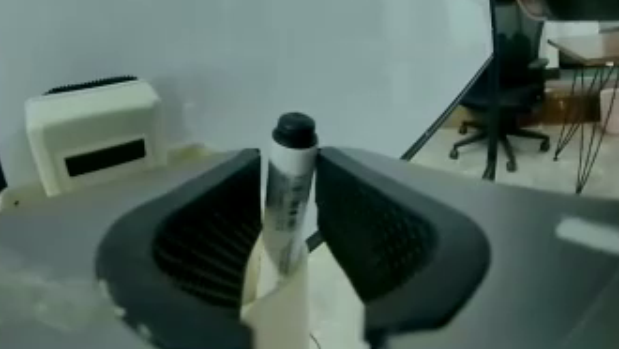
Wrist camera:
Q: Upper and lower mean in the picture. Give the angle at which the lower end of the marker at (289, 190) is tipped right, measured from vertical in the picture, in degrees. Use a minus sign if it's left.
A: -5
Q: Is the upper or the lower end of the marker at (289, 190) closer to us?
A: Upper
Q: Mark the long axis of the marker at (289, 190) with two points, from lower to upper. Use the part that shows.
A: (281, 275) and (296, 111)
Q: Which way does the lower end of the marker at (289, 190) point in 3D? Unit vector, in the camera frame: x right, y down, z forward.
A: x=-0.09, y=0.77, z=0.63
